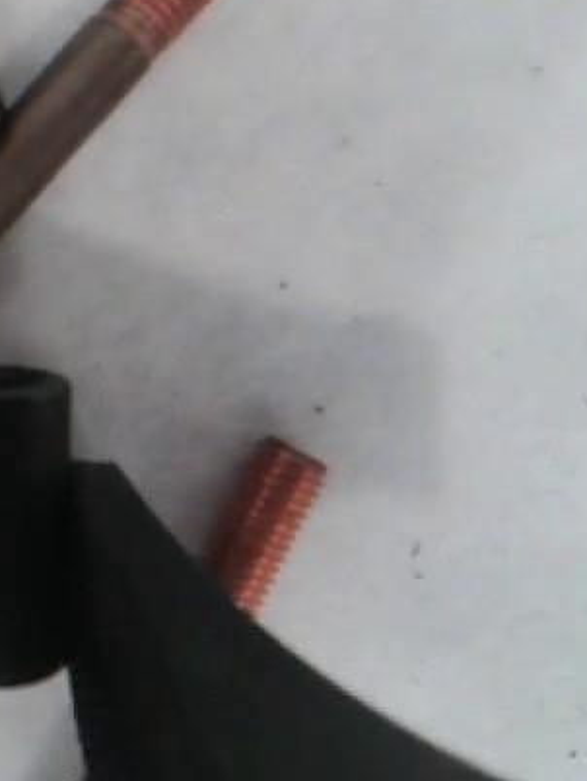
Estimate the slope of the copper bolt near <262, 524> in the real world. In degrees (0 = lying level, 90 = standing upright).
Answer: 4°
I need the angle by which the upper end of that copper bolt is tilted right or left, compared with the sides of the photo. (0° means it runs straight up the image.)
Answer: Right by 27°
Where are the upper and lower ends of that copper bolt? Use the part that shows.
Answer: <300, 451> and <223, 599>
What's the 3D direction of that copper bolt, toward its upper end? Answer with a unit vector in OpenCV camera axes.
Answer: x=0.46, y=-0.89, z=0.04
